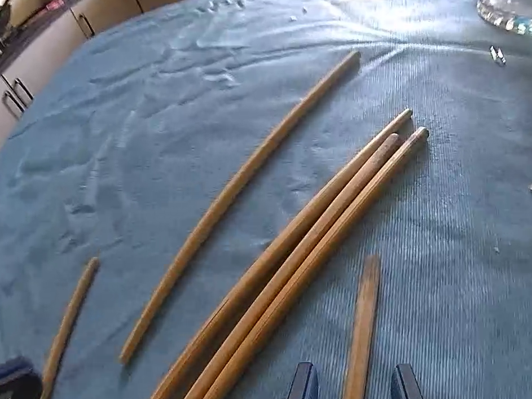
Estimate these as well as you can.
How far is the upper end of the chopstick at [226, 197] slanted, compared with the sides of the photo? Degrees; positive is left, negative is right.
-38
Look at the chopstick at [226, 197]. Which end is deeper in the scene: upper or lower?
The upper end
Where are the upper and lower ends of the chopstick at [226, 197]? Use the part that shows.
[358, 52] and [120, 362]
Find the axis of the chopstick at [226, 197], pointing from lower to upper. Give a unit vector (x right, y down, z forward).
x=0.56, y=-0.75, z=0.36
